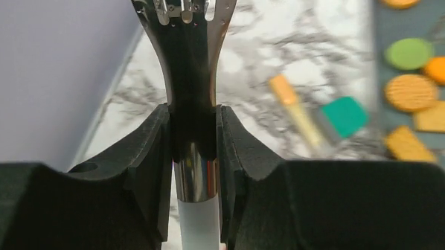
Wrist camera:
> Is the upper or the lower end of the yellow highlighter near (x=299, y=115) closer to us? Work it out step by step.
Ends: upper (x=275, y=76); lower (x=325, y=156)
Axis, lower to upper (right, down, forward): [-0.43, -0.86, 0.27]
Result: lower
